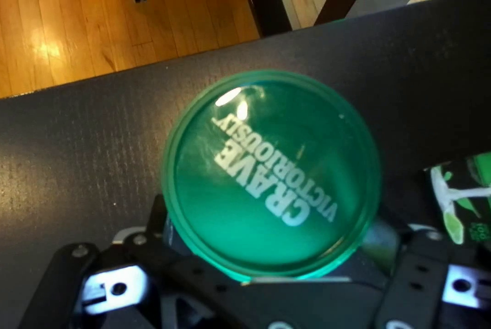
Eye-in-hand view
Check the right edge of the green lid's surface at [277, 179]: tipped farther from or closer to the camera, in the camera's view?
farther
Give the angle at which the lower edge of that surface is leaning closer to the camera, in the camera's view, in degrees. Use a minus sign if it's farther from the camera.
7
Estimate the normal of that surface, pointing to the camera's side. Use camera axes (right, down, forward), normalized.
[0.11, -0.16, -0.98]
